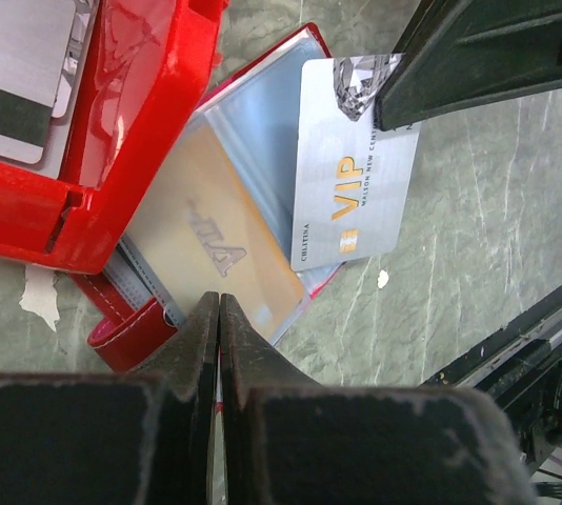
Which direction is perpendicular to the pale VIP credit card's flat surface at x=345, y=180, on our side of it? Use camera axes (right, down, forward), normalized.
x=0.41, y=0.52, z=-0.75

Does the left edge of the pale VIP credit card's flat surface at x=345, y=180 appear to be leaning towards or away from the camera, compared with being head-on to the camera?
towards the camera

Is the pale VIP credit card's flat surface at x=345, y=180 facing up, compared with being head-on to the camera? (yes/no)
no

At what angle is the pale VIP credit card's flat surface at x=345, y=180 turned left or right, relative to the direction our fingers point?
right by 19 degrees

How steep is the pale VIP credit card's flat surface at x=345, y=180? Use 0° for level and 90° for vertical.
34 degrees

